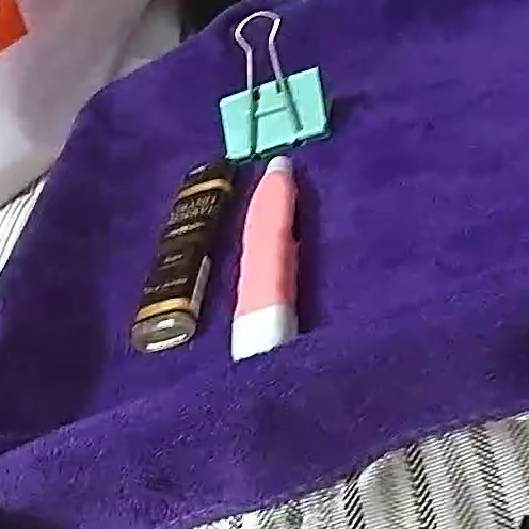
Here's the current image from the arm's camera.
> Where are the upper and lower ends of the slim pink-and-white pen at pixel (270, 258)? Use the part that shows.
(279, 156) and (267, 361)
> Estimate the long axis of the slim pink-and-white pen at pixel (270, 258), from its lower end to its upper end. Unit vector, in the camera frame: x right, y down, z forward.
x=0.03, y=-0.67, z=0.75
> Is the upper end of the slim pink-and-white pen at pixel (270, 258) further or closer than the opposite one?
Further
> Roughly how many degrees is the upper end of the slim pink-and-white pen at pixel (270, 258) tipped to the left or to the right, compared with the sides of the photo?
To the right by 3°
